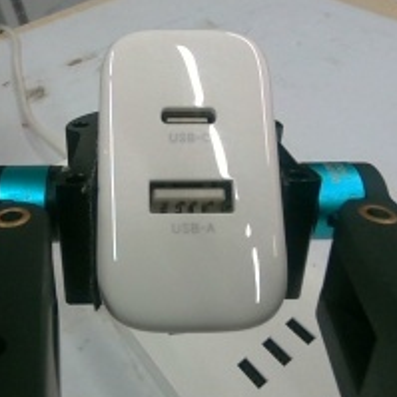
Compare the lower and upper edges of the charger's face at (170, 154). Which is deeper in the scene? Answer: upper
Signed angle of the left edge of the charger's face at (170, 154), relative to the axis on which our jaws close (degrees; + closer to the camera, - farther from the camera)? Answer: -1
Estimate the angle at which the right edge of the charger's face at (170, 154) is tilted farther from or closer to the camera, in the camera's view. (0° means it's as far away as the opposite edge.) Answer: 4 deg farther
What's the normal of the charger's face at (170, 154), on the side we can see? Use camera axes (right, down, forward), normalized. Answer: x=0.13, y=-0.14, z=-0.98
